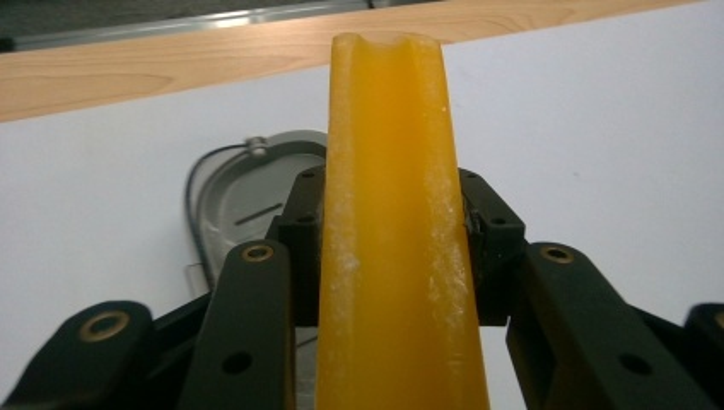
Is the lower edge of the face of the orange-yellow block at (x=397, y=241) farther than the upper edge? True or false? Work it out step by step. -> Normal (right, down, forward): (0.01, -0.41, -0.91)
Result: false
